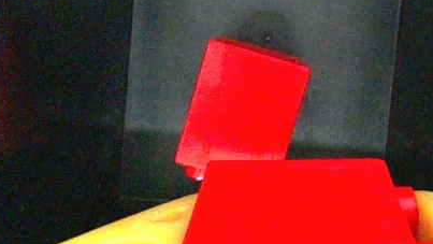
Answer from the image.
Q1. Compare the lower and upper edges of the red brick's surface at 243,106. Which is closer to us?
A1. upper

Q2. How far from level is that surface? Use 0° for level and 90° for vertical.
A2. 0°

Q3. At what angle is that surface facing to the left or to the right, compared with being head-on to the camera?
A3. left by 3°

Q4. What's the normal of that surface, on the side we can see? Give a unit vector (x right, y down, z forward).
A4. [-0.12, 0.21, -0.97]

